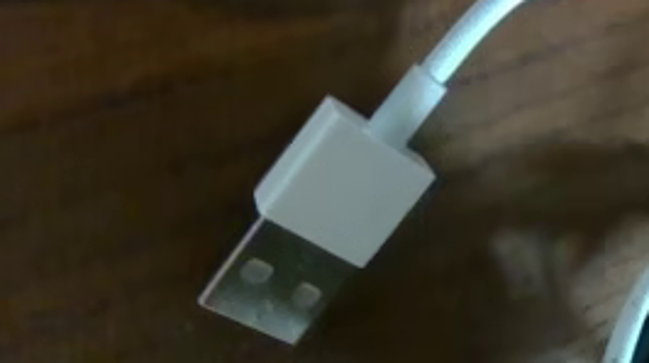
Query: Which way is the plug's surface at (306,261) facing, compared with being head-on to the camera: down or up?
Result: Down
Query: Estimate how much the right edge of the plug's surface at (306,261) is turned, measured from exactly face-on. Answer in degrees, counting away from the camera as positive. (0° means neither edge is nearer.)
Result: 6
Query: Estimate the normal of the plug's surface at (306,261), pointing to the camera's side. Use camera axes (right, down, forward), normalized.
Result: [0.10, 0.39, -0.92]
